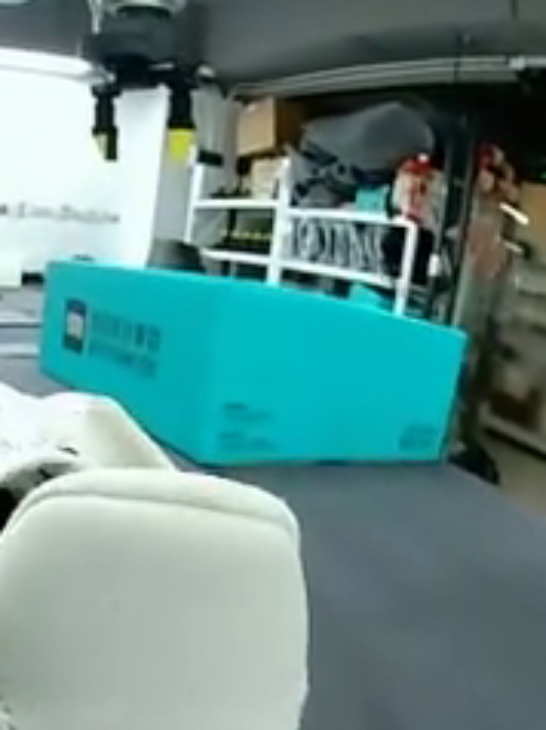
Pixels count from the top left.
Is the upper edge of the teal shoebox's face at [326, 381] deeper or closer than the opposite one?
closer

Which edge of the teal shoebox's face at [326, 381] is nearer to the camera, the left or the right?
left

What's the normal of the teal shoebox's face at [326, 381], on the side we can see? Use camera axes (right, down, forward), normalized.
(0.61, 0.22, -0.76)

